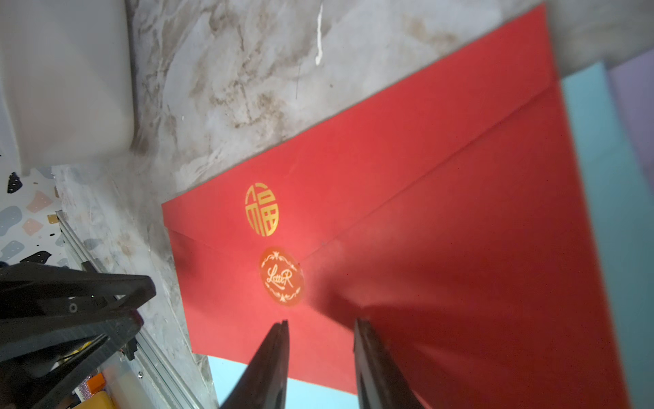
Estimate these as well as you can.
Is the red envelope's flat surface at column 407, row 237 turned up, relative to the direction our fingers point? Yes
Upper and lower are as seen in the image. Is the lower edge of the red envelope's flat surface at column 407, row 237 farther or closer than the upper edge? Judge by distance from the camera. Farther
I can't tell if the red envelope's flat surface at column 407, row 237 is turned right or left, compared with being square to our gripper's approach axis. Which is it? Left
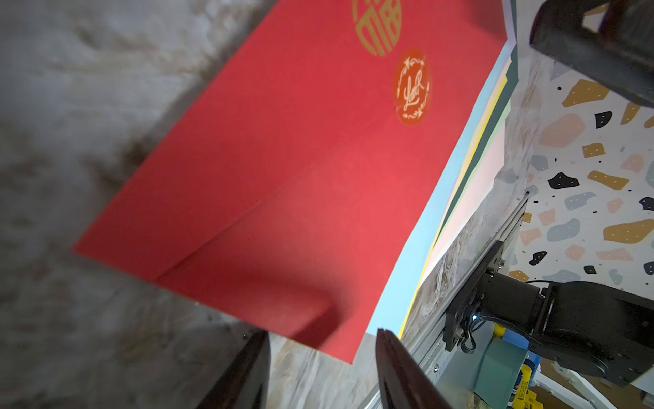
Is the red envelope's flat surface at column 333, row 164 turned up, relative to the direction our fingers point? Yes
